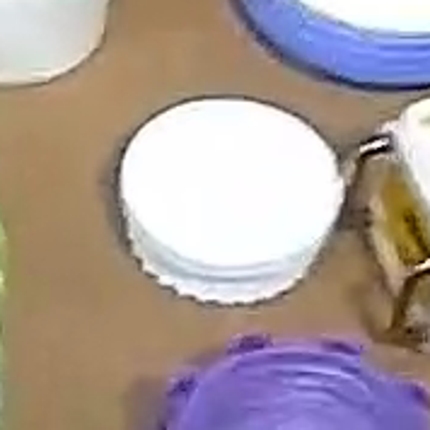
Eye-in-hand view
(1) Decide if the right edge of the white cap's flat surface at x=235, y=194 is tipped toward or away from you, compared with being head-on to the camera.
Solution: Away.
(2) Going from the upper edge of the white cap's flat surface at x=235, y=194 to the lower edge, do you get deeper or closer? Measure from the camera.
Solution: Closer.
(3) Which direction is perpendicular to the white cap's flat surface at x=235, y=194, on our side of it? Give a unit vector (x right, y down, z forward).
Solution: (0.14, -0.58, -0.80)
